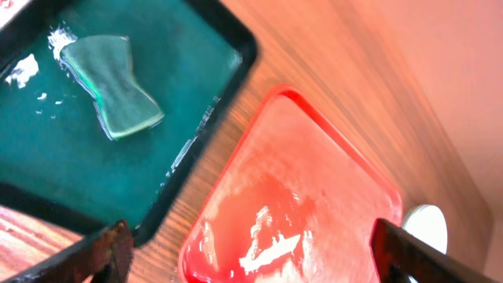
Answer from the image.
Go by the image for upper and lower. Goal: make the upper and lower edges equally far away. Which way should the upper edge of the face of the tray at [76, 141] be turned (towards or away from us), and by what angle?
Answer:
0 degrees
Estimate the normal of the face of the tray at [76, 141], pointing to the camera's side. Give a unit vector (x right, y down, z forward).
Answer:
(0.52, 0.00, -0.85)
